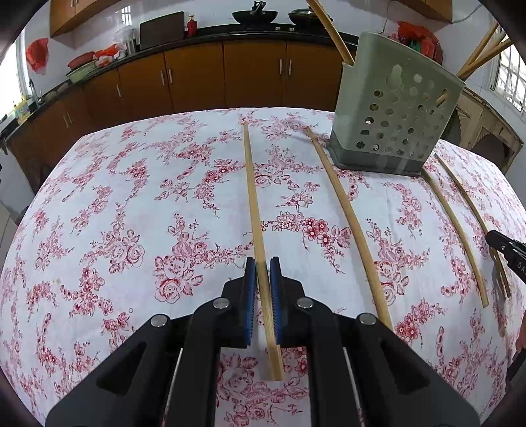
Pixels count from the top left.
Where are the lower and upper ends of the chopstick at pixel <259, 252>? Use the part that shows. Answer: <277, 381> and <244, 122>
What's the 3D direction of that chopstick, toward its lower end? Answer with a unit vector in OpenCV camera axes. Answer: (0.12, 0.77, -0.63)
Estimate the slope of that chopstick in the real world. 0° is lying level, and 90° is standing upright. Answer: 1°
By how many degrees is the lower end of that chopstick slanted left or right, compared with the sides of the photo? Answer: 7° right
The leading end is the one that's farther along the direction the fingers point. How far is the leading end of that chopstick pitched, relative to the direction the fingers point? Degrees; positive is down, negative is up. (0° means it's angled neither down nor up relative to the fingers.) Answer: -35
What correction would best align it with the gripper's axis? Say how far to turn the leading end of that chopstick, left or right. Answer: turn it 8° right
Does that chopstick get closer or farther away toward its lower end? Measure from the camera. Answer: closer
